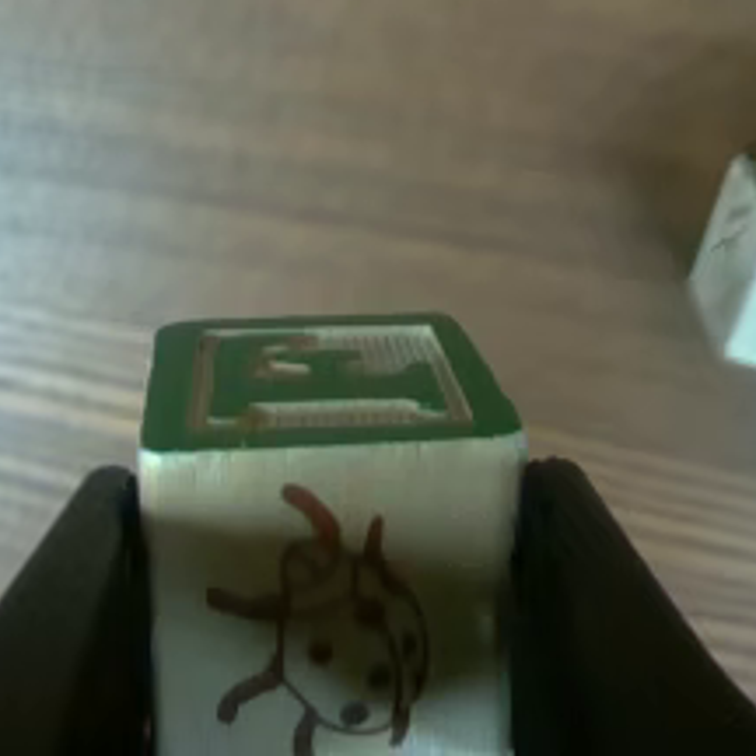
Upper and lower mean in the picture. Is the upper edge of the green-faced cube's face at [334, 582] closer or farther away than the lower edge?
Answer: closer
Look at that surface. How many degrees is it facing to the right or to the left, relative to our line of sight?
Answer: 4° right
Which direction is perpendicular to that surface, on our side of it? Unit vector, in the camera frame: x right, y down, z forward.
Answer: x=0.09, y=0.40, z=-0.91
